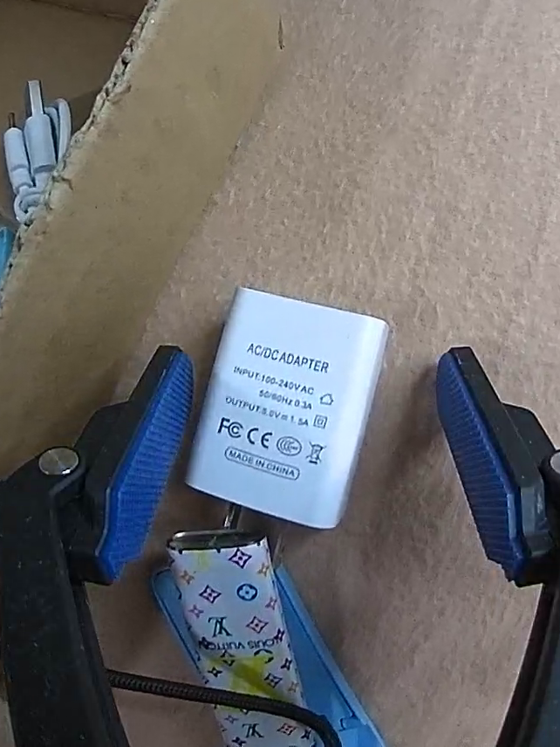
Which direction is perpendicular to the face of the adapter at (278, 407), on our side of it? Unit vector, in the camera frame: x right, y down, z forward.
(-0.22, -0.03, -0.98)
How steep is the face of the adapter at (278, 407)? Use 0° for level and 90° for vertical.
1 deg
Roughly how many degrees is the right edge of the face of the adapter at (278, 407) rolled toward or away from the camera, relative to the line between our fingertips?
9 deg toward
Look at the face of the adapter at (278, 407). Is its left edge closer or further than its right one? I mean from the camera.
further
